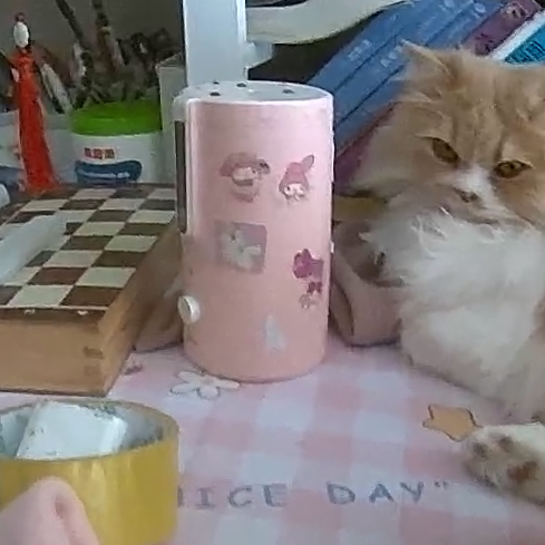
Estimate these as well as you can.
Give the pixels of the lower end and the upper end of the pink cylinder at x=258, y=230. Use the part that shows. x=254, y=382 and x=260, y=80
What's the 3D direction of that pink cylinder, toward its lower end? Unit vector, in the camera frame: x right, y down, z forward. x=-0.04, y=0.94, z=0.34
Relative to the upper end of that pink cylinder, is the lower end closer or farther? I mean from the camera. farther
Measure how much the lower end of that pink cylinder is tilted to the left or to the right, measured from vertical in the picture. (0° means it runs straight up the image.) 1 deg left
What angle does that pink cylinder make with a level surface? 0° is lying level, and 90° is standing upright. 88 deg
